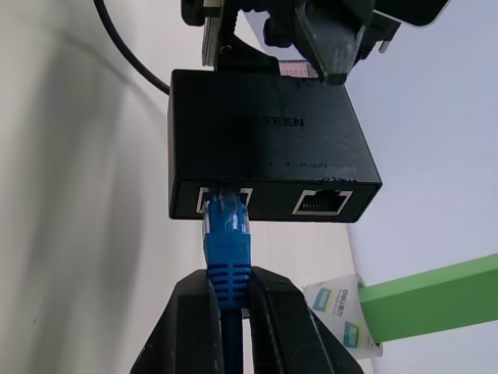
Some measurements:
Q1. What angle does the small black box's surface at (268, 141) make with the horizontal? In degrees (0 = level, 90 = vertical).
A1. 51 deg.

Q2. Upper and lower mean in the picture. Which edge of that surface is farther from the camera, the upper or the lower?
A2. Upper.

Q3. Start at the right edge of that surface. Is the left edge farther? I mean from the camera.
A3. No.

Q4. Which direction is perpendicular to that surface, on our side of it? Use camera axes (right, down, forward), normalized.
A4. [0.20, -0.64, -0.74]

